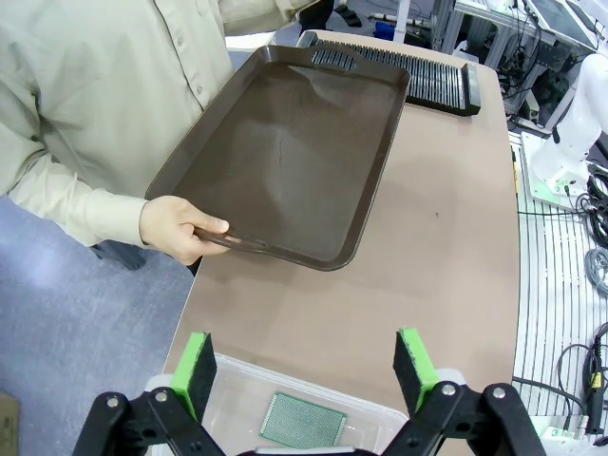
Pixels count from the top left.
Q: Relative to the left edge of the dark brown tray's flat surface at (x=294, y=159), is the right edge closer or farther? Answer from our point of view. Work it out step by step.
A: Normal (right, down, forward): x=-0.09, y=-0.46, z=-0.88
Result: Closer.
